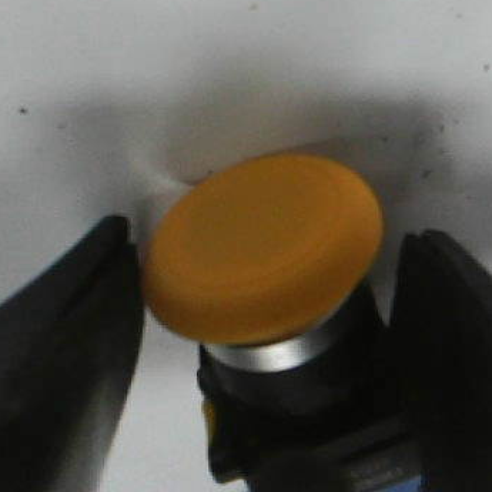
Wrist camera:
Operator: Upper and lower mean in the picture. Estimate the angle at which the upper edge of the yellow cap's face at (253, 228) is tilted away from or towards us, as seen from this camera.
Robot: 38° away from us
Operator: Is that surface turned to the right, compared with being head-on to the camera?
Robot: nope
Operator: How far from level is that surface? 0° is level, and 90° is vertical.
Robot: 72°
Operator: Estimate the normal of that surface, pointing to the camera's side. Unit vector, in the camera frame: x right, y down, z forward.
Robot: (-0.24, -0.58, -0.78)
